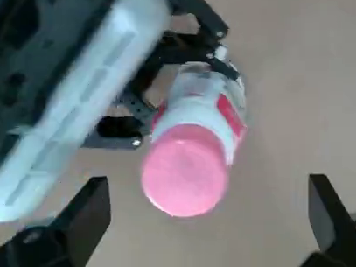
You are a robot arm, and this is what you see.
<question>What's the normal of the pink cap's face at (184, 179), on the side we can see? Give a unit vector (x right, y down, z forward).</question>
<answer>[-0.11, 0.27, -0.96]</answer>
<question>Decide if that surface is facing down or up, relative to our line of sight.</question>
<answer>down</answer>
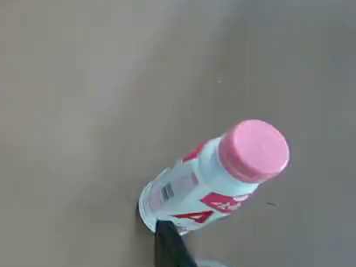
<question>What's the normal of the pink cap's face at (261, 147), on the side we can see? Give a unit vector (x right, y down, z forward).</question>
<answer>[0.33, -0.35, -0.88]</answer>
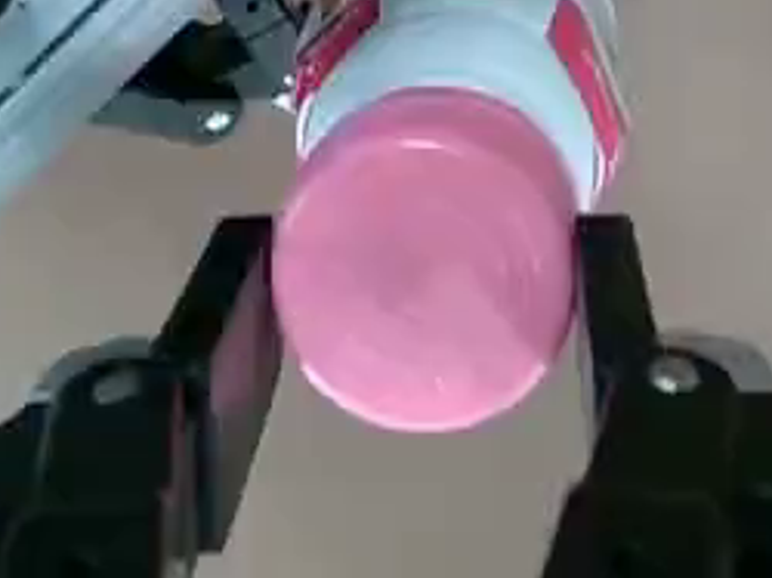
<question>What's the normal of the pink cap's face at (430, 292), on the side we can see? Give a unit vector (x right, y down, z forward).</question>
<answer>[-0.19, 0.30, -0.93]</answer>
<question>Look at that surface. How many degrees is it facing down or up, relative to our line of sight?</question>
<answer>down by 18 degrees</answer>
